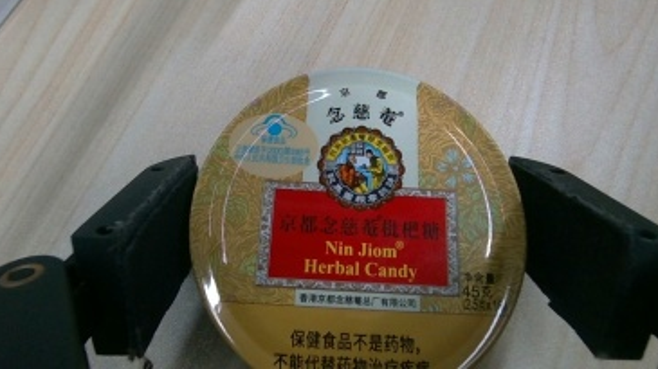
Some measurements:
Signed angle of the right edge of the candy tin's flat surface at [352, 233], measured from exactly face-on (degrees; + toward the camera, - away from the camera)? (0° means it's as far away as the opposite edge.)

-5

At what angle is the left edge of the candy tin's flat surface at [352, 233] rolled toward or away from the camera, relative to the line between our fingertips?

0°.

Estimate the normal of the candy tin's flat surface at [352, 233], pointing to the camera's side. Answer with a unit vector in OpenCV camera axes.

(0.03, -0.18, -0.98)

